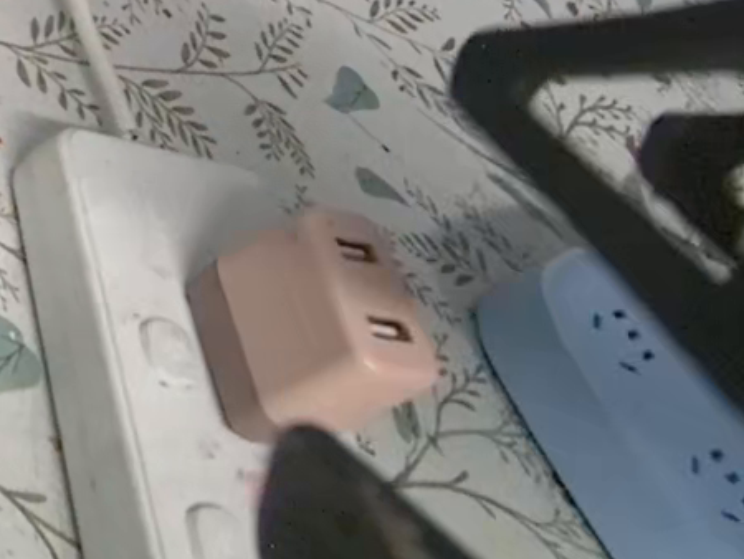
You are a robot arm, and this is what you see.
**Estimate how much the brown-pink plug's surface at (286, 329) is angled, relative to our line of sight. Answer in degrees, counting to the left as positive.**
42

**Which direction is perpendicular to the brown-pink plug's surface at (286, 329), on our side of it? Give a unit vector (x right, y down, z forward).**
[-0.63, -0.04, -0.78]

